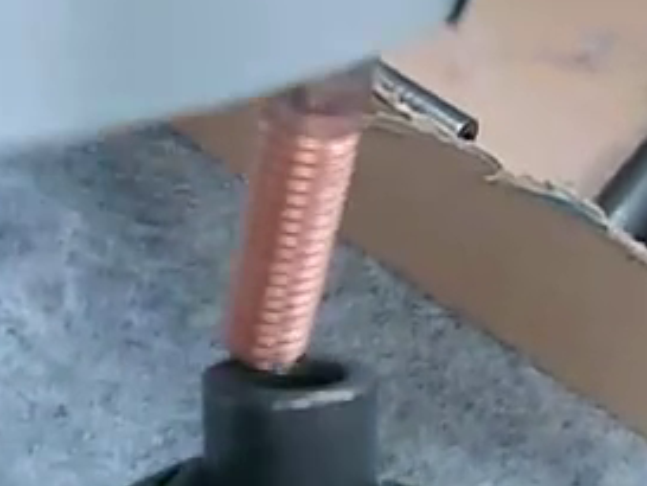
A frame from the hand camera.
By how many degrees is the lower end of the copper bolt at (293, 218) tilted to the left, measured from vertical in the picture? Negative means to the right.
12

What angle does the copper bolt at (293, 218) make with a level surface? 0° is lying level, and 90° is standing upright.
62°

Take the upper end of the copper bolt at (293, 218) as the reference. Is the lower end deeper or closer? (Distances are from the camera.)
Deeper

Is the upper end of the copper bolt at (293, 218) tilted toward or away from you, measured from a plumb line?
Away

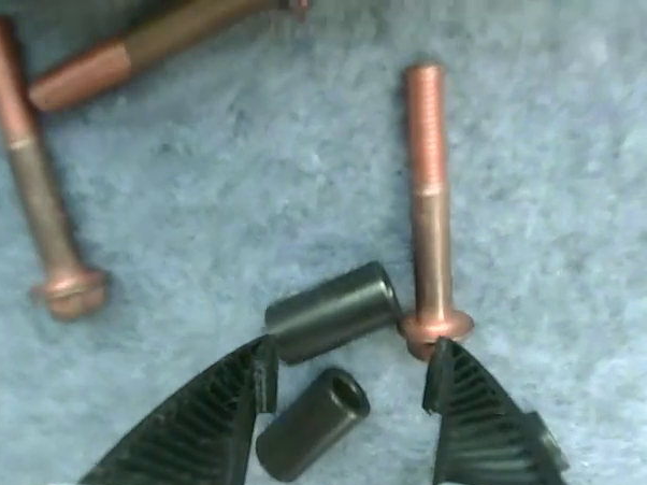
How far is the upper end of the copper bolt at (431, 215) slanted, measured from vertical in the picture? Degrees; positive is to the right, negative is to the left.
-3

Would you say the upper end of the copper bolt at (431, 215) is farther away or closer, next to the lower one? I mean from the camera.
Closer

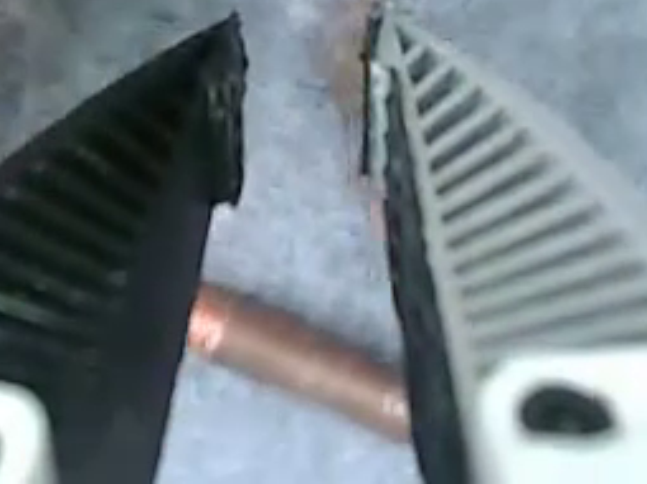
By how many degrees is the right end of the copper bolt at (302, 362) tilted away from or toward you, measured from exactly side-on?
7° away

